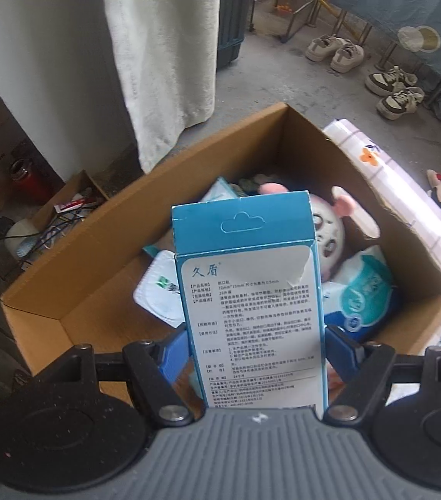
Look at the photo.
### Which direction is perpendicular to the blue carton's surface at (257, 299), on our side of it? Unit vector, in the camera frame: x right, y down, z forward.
(-0.08, 0.09, -0.99)

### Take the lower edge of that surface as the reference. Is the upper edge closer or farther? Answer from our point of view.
Closer

